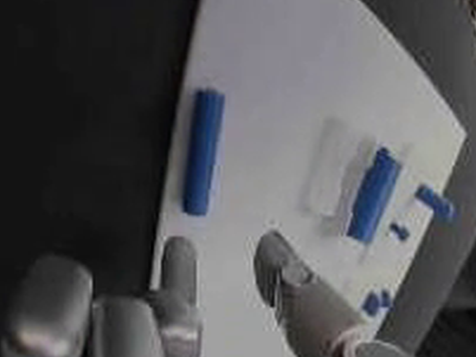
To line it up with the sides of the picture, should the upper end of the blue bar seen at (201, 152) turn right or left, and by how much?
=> Turn it 8 degrees left
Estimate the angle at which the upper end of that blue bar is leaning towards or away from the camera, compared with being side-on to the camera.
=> 10 degrees towards
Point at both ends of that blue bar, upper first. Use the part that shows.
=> (211, 88) and (193, 216)
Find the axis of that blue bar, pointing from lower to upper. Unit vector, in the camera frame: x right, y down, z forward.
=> x=0.21, y=-0.96, z=-0.20
